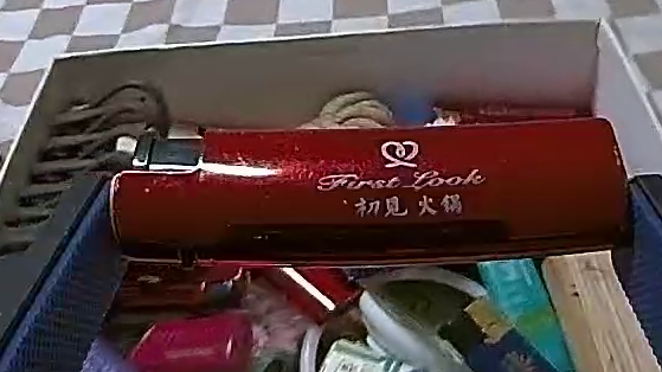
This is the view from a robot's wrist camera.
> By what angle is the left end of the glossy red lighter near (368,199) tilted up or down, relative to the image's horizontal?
Down by 1 degree.
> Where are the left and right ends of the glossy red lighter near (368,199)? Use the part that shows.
(110,194) and (626,185)
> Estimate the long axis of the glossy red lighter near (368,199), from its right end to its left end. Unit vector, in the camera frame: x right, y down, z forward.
[-1.00, 0.01, 0.01]
